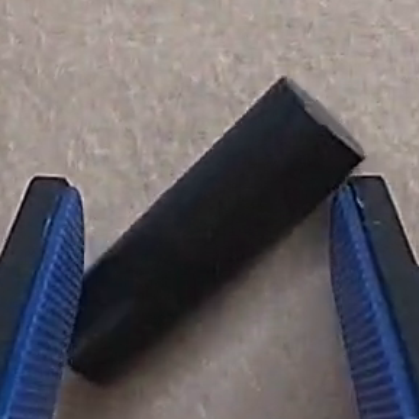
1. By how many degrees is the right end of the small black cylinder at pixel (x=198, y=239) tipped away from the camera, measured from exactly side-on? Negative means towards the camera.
-15
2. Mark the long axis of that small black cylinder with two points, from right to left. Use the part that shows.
(x=327, y=111) and (x=66, y=362)
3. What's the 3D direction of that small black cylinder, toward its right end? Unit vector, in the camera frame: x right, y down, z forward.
(0.69, -0.69, -0.22)
